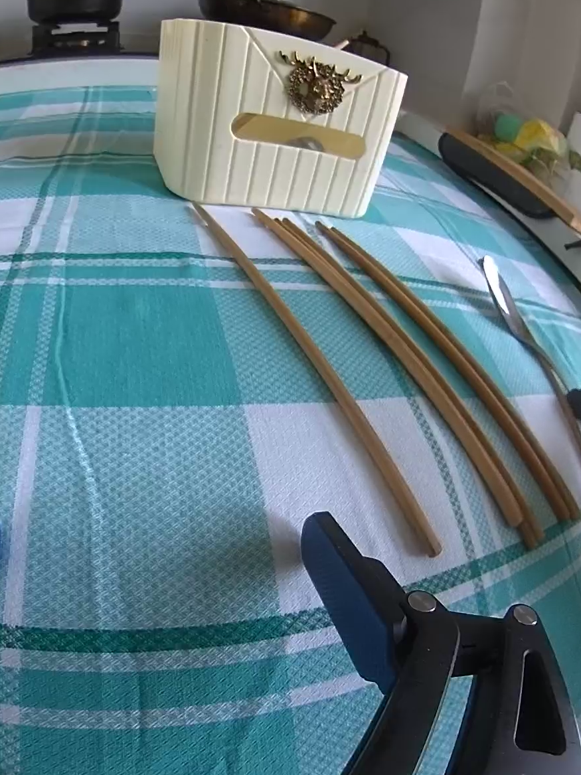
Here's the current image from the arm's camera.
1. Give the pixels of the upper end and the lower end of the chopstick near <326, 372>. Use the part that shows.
<192, 203> and <434, 556>
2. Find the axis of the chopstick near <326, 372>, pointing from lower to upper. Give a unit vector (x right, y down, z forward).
x=-0.48, y=-0.75, z=0.46
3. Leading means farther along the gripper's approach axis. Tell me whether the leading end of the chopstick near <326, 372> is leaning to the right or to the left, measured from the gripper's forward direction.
left
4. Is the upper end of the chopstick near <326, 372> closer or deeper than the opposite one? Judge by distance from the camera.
deeper
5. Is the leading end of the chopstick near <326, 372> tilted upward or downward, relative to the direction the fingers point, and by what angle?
up by 38°
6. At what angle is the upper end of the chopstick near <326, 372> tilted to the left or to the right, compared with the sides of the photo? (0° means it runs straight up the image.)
left by 34°
